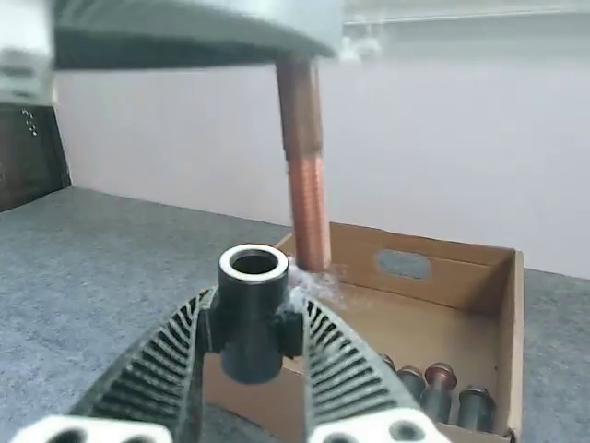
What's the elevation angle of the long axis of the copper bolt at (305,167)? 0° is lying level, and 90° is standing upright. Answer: 79°
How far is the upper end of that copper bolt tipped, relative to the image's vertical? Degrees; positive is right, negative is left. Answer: -5
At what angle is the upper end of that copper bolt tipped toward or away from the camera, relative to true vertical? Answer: away by 11°
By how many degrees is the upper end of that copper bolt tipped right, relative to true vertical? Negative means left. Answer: -3
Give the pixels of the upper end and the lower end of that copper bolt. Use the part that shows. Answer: (296,55) and (314,272)
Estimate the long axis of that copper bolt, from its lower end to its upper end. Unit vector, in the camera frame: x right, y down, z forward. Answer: [-0.09, -0.97, -0.21]
